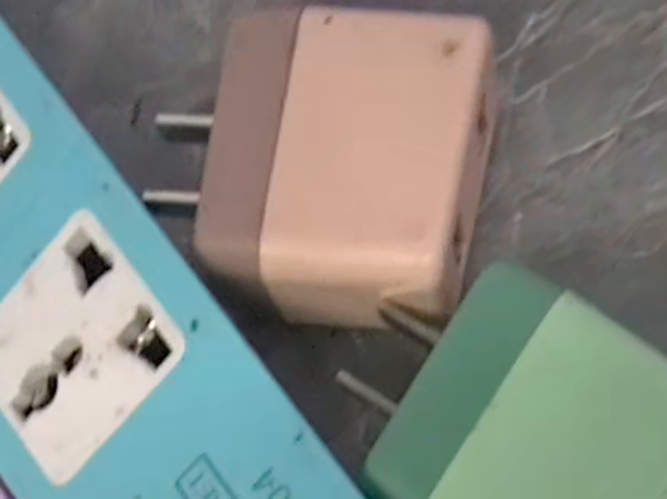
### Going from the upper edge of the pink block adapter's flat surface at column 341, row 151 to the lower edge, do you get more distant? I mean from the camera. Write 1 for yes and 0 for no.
0

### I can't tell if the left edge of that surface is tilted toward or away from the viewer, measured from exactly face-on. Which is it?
Away

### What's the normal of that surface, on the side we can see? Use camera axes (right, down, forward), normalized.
(-0.22, -0.41, -0.89)

